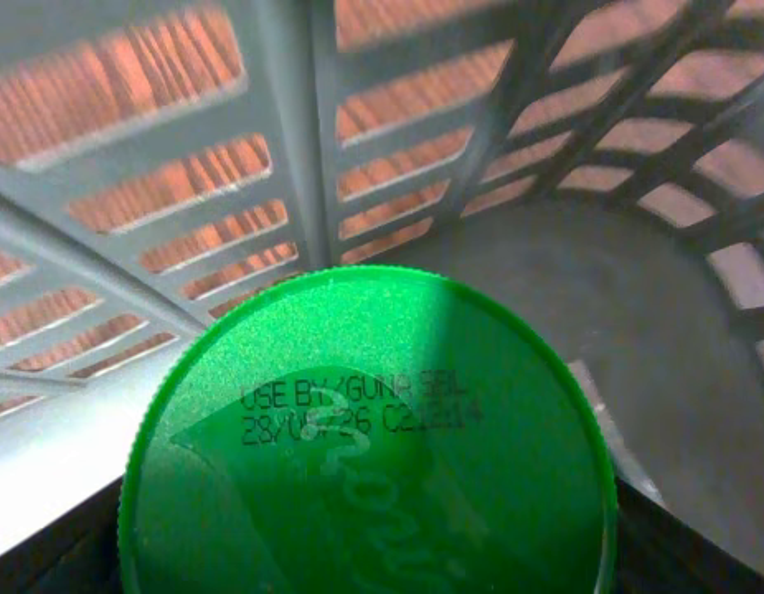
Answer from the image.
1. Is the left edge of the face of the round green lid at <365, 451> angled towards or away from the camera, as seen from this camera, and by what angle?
Towards by 1°.
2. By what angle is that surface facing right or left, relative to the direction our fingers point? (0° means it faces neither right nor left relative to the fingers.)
Right by 1°.
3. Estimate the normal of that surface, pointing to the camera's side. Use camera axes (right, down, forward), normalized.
x=0.05, y=-0.23, z=-0.97
